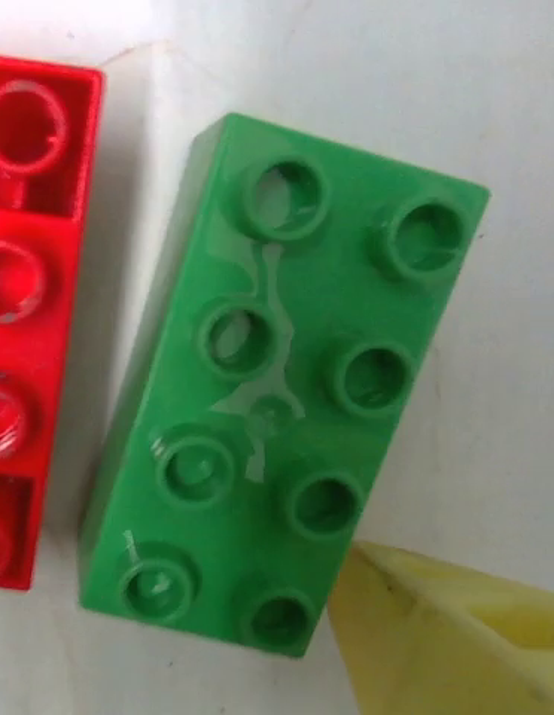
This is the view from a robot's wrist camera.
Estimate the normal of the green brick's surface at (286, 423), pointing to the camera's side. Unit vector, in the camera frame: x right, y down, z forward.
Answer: [0.30, 0.20, -0.93]
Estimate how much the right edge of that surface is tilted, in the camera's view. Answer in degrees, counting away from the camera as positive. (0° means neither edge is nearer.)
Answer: 19
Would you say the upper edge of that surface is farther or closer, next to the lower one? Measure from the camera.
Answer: closer
